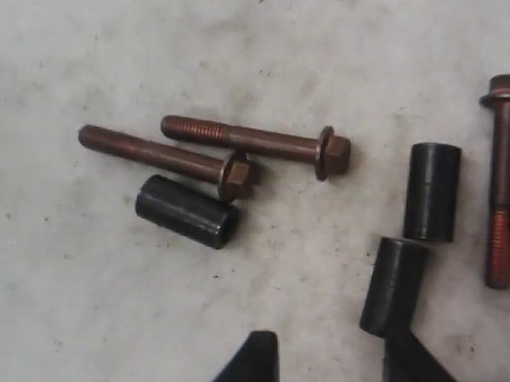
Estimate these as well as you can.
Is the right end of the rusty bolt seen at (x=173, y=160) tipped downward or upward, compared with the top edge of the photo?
Downward
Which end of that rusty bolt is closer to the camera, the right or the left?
The right end
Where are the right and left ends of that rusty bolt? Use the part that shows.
(x=256, y=184) and (x=79, y=132)
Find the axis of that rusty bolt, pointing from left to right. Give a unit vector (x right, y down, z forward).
x=0.87, y=0.25, z=-0.43
